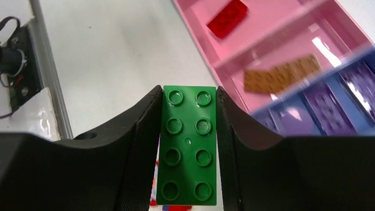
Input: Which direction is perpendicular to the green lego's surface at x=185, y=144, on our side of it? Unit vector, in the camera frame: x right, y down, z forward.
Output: [-0.02, -0.18, -0.98]
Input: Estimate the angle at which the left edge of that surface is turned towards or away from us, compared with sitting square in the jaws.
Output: 1° towards
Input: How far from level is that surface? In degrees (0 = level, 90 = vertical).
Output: 25°
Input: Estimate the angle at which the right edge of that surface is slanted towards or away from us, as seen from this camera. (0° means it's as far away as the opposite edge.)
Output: 2° towards
